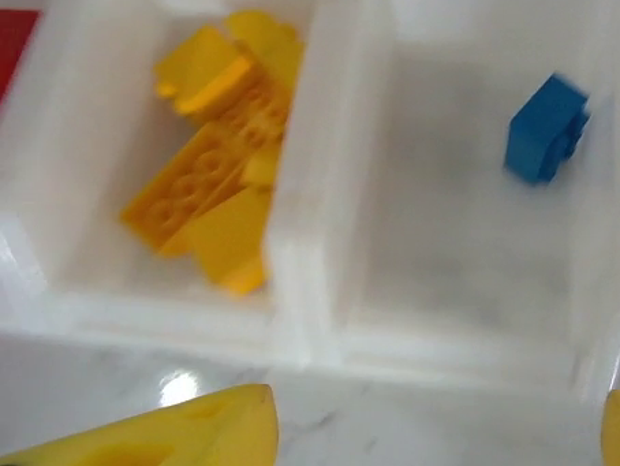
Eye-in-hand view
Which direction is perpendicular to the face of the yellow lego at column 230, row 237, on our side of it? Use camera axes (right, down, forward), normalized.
x=-0.26, y=-0.23, z=-0.94

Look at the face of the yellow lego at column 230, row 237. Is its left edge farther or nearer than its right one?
Farther.

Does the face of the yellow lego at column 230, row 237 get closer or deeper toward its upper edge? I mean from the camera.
Deeper.

